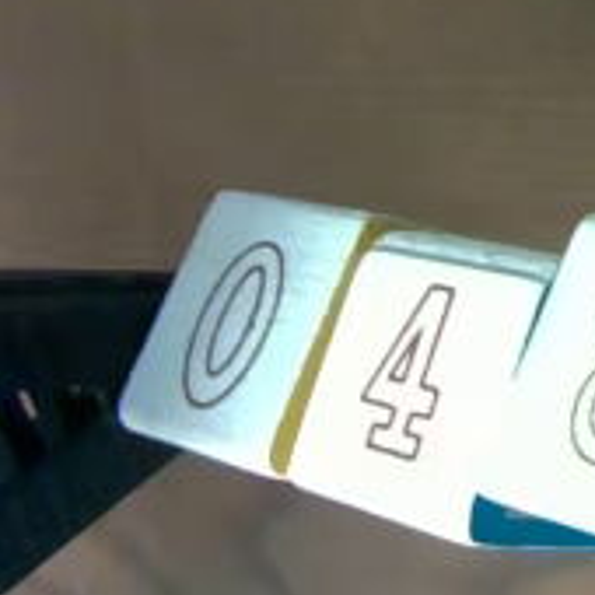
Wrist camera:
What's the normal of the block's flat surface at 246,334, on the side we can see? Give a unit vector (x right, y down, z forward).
x=-0.78, y=-0.28, z=-0.56
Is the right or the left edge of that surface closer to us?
The right edge.
